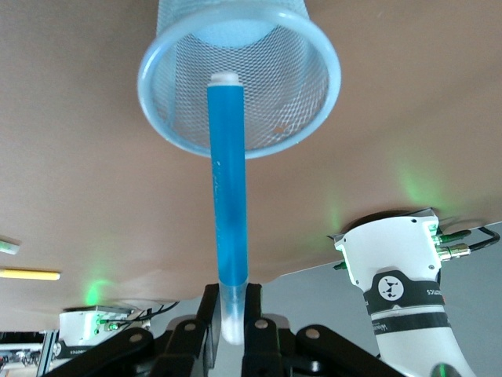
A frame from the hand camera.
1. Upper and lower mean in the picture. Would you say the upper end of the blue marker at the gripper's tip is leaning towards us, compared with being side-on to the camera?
yes
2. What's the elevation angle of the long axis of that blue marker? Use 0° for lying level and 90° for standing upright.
40 deg
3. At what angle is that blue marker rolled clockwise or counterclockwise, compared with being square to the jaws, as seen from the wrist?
0 deg
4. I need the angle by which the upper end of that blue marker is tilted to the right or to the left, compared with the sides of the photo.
left by 2 deg
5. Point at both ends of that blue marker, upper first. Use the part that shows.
(225, 72) and (234, 344)
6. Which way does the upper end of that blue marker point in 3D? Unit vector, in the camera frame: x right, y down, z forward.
x=-0.01, y=-0.94, z=-0.35
